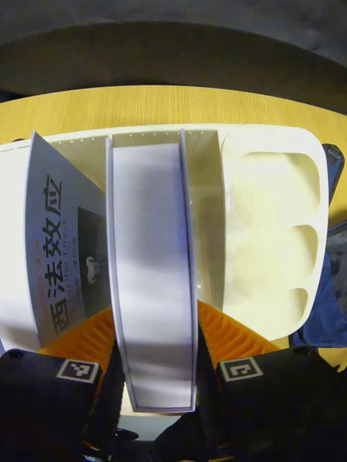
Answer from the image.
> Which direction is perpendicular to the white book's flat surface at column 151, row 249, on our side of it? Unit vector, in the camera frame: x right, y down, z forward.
x=0.04, y=-0.01, z=-1.00
